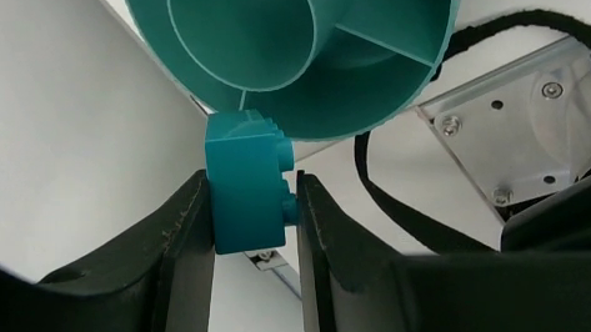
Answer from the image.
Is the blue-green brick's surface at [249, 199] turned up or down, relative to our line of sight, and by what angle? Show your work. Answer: Normal (right, down, forward): x=0.05, y=0.20, z=-0.98
Result: down by 15 deg
